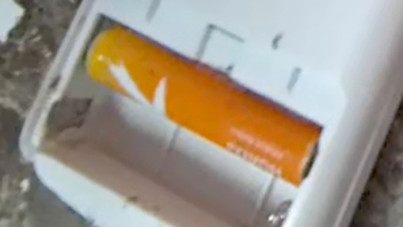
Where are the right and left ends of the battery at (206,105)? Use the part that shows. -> (313,163) and (91,42)
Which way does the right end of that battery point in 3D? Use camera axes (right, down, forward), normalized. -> (0.74, 0.46, -0.50)
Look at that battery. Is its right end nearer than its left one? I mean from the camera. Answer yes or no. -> Yes
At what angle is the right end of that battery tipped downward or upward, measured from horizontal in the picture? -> 28° down
